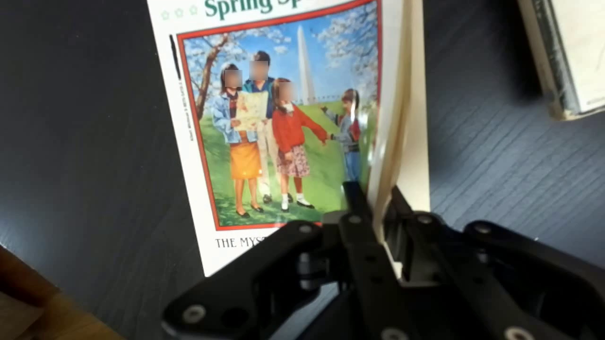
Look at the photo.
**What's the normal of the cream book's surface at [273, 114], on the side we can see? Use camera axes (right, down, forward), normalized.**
(-0.22, 0.27, -0.94)

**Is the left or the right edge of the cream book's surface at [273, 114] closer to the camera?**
the right edge

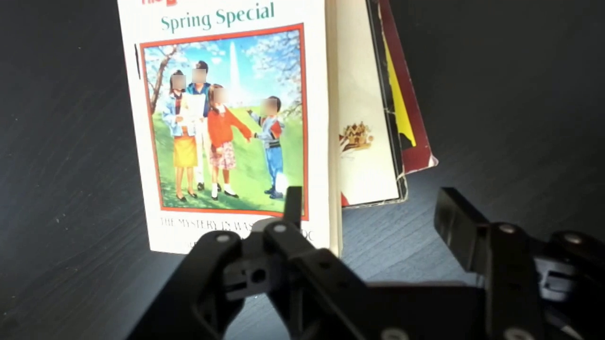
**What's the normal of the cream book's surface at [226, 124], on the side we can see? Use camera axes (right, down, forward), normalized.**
(-0.23, 0.14, -0.96)

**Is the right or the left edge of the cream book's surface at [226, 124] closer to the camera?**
the right edge

